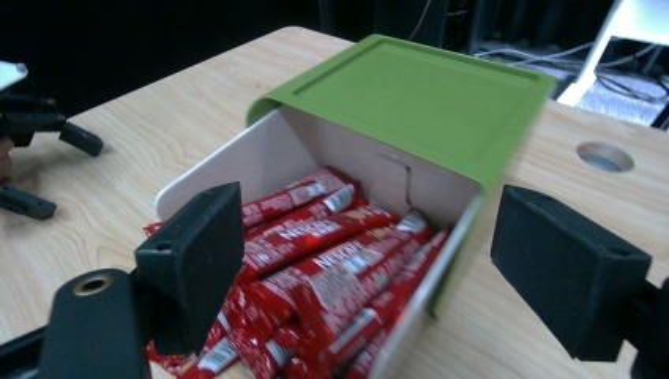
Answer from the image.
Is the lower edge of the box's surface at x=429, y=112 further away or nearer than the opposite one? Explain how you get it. Normal (right, down, forward): x=-0.04, y=-0.73, z=-0.68
Result: nearer
